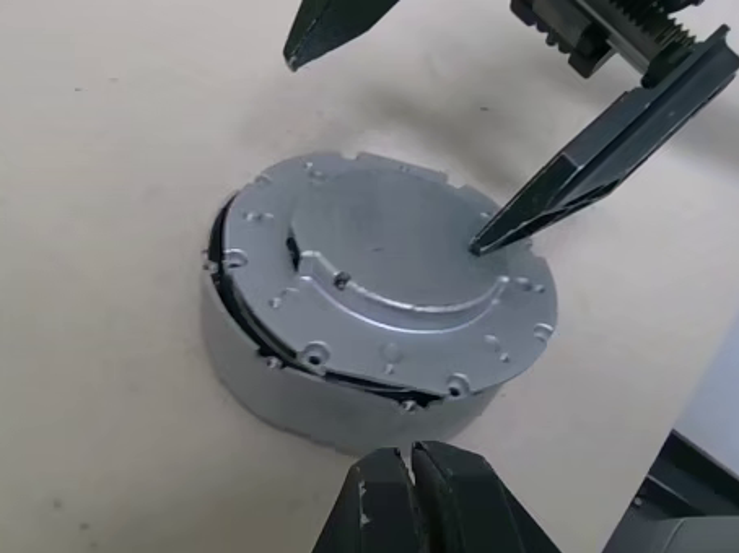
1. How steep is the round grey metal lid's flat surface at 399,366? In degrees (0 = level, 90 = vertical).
6 degrees.
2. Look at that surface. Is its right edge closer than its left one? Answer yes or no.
No.
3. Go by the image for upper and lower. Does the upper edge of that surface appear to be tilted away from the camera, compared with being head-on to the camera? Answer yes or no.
Yes.
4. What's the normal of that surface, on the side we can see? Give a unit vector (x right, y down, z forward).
[0.26, -0.61, -0.75]
